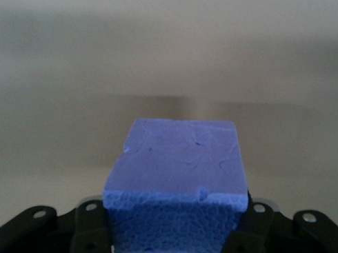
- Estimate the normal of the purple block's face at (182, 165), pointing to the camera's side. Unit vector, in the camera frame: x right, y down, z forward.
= x=-0.02, y=-0.85, z=-0.53
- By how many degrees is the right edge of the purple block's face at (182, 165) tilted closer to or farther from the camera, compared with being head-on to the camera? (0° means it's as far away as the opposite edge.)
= 0°.
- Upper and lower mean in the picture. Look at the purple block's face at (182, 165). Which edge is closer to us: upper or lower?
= Lower.
